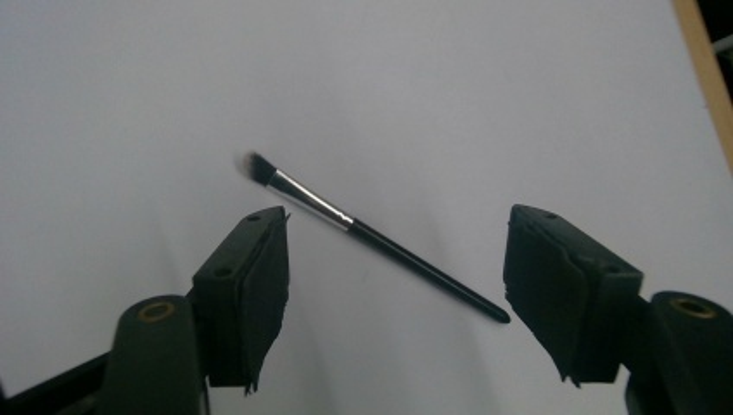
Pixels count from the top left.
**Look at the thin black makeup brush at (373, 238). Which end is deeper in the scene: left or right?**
right

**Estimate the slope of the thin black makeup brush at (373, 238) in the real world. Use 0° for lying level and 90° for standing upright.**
2°

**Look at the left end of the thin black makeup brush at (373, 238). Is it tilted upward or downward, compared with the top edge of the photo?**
up

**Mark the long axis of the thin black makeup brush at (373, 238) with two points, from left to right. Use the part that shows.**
(243, 158) and (509, 321)

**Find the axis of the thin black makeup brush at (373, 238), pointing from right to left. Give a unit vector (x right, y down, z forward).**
[-0.81, -0.52, -0.26]

